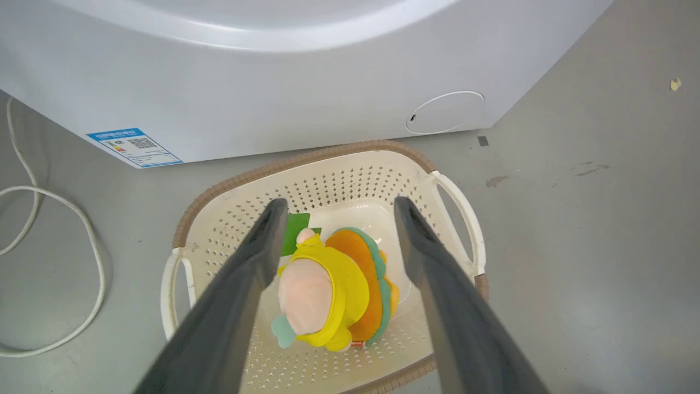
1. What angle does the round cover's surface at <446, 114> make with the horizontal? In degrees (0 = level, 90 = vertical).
89 deg.
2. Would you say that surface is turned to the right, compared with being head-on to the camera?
Yep.
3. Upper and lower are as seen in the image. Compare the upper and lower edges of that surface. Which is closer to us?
Upper.
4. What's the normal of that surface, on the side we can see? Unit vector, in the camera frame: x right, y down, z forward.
x=0.13, y=0.95, z=-0.27
